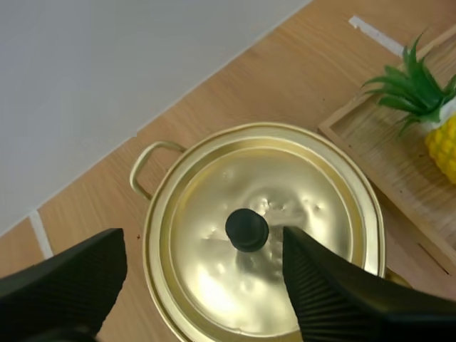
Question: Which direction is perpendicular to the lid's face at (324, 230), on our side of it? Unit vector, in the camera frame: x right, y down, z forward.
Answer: [-0.30, -0.31, -0.90]

